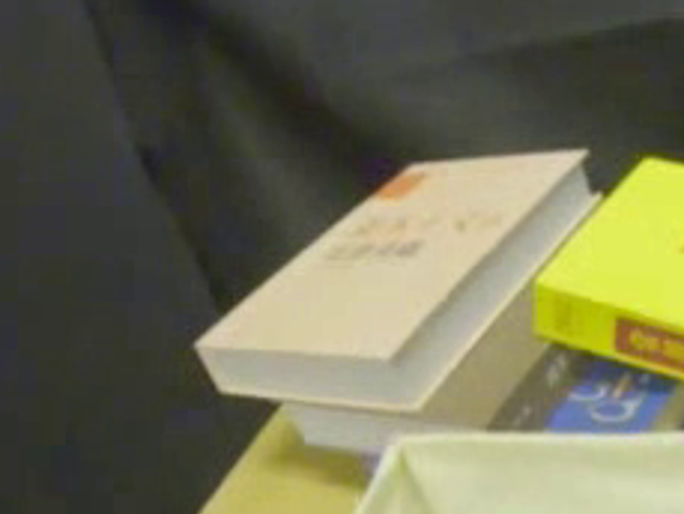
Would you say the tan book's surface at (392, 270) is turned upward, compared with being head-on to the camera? yes
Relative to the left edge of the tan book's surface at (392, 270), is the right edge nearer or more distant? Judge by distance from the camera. nearer
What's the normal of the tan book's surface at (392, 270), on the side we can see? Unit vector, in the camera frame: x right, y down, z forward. [-0.33, -0.87, -0.37]
